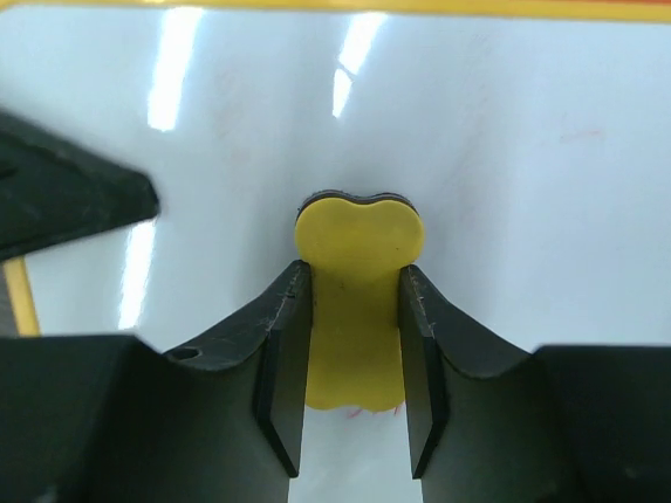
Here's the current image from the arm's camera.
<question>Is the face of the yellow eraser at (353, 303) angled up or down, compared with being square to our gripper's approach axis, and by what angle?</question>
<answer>39° up</answer>
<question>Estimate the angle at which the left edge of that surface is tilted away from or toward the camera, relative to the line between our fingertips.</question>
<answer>2° toward the camera</answer>
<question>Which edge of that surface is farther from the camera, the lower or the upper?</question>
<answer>the lower edge</answer>
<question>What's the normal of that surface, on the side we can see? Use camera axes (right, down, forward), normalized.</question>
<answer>[-0.02, 0.26, -0.97]</answer>
